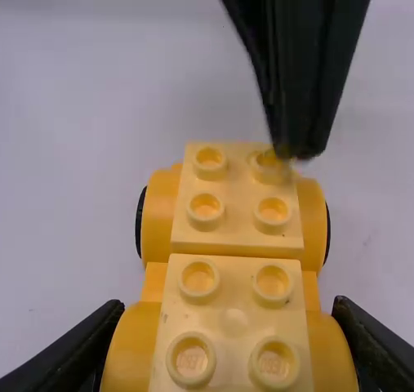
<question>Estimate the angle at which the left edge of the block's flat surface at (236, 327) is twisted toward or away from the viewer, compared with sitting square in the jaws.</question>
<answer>toward by 3 degrees</answer>
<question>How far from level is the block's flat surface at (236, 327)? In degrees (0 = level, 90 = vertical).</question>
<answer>4 degrees</answer>
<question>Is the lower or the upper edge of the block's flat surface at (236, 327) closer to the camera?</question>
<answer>lower</answer>
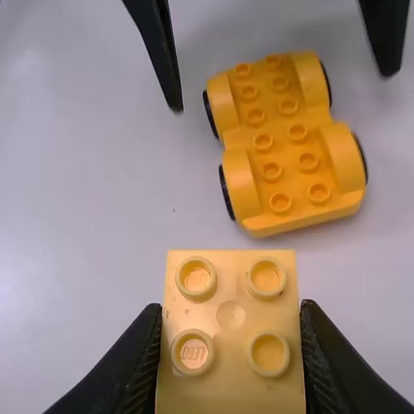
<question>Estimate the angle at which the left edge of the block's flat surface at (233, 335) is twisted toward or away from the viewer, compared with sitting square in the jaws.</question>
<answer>away by 3 degrees</answer>
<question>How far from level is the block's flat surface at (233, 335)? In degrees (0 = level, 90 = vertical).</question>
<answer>8 degrees</answer>
